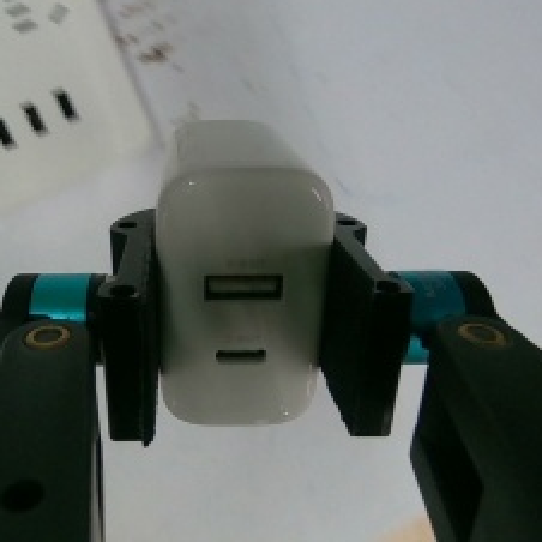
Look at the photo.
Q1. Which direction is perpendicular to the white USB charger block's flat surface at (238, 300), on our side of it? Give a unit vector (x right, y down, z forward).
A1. (0.18, 0.35, -0.92)

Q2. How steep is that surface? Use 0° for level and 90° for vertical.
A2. 13 deg

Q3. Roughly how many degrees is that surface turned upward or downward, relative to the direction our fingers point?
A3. 1 deg downward

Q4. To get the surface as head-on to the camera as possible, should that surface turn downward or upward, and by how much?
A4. Turn it 24 deg upward

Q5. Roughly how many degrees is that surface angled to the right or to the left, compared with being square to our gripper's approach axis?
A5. 1 deg to the right

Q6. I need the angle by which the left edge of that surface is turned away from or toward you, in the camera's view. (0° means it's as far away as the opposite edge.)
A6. 7 deg toward me

